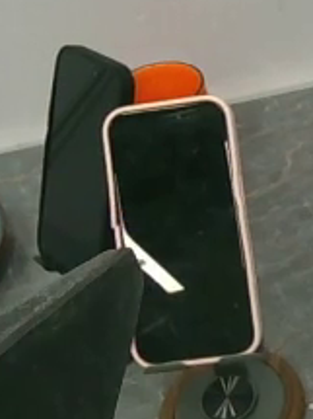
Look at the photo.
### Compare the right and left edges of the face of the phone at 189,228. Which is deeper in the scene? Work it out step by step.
Normal (right, down, forward): (-0.31, 0.09, -0.95)
Result: Left

